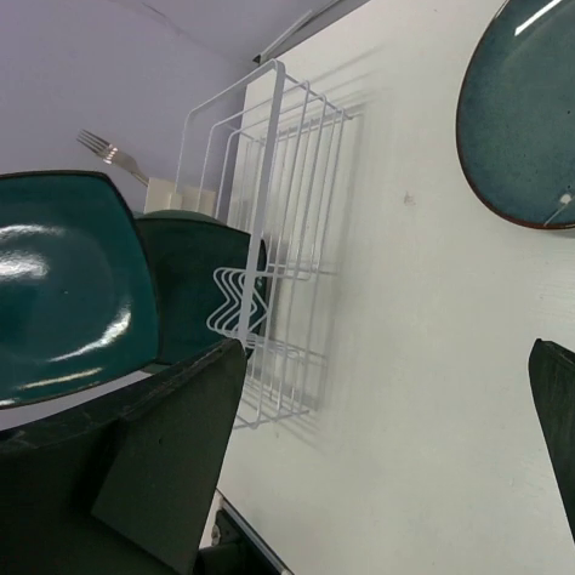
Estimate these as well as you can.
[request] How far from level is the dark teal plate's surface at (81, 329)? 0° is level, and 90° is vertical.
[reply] 67 deg.
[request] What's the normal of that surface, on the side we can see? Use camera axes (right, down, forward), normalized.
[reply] [0.09, 0.02, -1.00]
